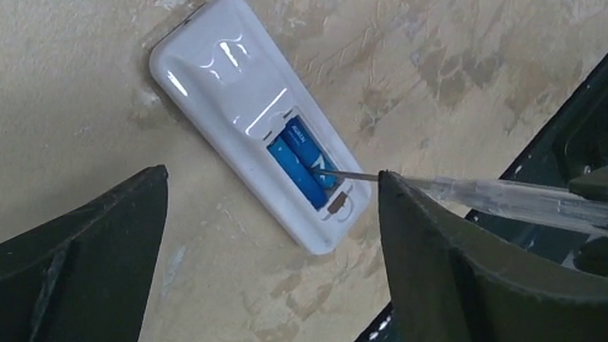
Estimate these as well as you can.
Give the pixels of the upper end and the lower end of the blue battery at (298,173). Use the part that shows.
(273,141) and (324,205)
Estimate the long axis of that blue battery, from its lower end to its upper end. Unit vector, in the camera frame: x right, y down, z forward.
[-0.52, -0.66, -0.54]
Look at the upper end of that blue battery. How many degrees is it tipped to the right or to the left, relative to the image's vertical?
Left by 38 degrees.
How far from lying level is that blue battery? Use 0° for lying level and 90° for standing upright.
1 degree.
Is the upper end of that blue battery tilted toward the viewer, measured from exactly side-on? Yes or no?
Yes.
